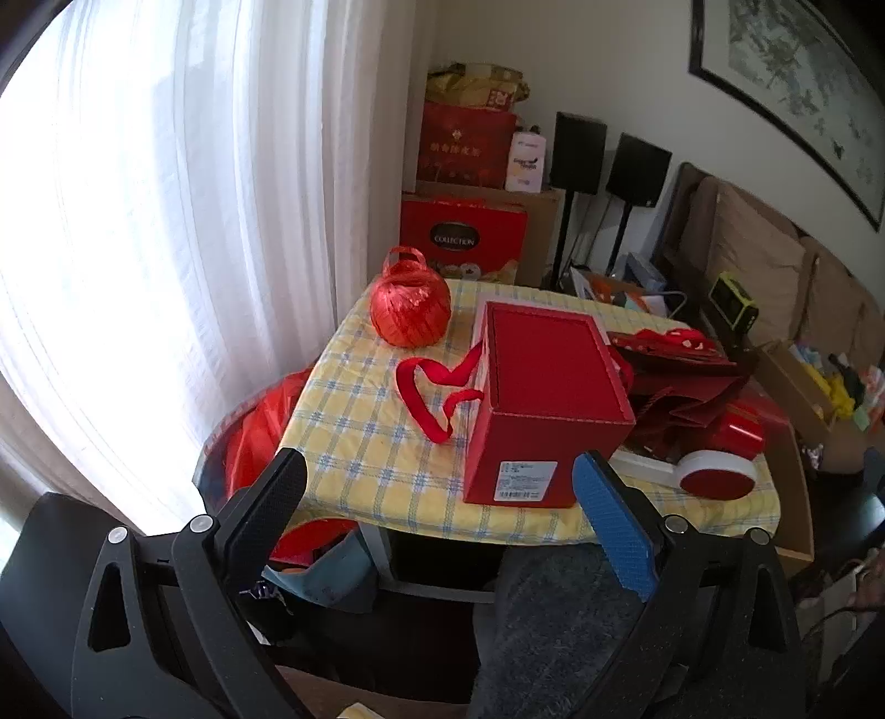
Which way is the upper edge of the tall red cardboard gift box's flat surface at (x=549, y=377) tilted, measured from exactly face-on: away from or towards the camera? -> away
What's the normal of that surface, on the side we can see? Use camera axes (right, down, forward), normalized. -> [0.07, -0.75, -0.66]
